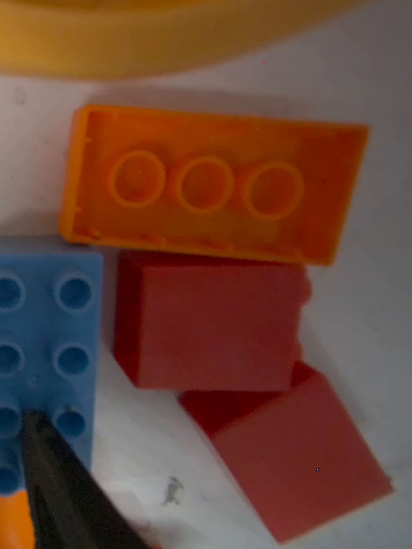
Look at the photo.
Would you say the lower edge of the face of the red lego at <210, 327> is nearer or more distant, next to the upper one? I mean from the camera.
More distant
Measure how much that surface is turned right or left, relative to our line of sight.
Right by 34 deg
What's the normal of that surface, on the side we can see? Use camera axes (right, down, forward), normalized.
(0.53, 0.28, -0.80)
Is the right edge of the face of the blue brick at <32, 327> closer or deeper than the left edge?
Deeper
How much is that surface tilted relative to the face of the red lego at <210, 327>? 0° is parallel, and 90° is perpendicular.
4 deg
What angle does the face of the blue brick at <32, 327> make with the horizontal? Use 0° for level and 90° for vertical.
4 deg
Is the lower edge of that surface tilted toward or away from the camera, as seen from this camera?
Away
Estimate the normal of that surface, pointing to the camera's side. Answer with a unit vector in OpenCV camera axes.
(0.53, 0.22, -0.82)
